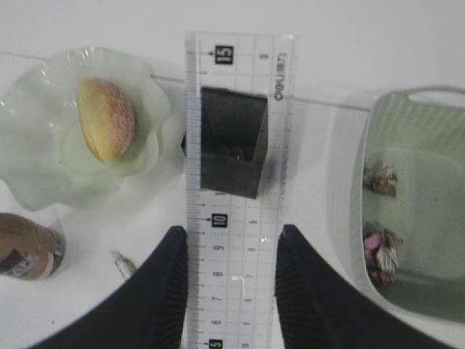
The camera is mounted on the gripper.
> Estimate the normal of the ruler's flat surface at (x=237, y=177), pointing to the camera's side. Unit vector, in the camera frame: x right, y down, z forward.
(-0.02, 0.43, -0.90)
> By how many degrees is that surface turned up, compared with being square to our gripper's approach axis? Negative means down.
1
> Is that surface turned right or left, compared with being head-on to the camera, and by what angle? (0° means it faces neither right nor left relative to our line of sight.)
1 degree left.
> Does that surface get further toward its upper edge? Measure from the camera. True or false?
False.
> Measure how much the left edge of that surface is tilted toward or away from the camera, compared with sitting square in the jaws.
3 degrees away.
